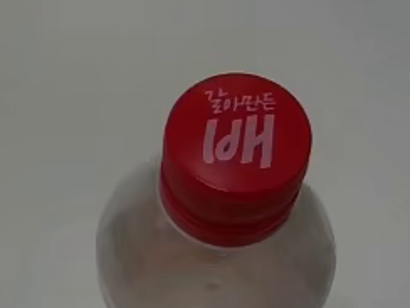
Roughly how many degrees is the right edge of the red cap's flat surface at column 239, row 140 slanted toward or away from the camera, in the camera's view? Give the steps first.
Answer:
Normal (right, down, forward): [0.00, -0.46, -0.89]
Result: Away from the camera by 3°
